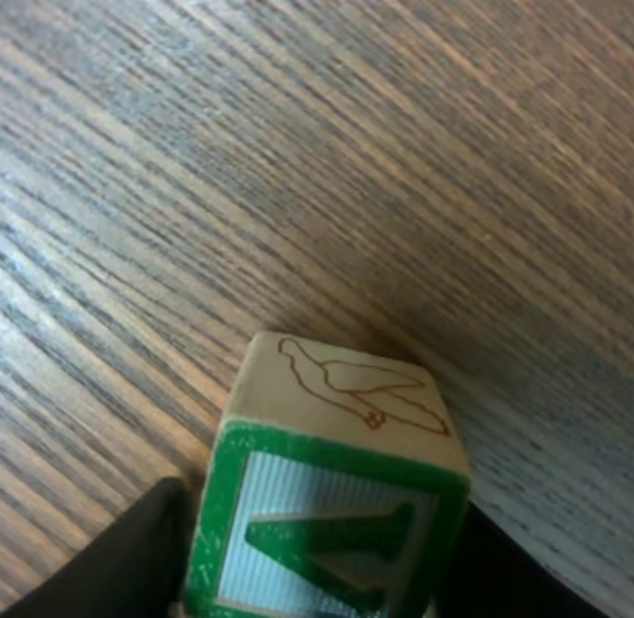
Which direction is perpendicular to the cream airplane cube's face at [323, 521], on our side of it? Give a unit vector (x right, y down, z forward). (-0.03, 0.18, -0.98)
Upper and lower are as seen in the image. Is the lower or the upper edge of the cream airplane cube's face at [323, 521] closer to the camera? Upper
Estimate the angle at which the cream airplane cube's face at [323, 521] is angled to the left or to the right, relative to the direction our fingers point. 3 degrees left
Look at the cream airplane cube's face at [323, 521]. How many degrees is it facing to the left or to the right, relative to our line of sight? 1 degree left
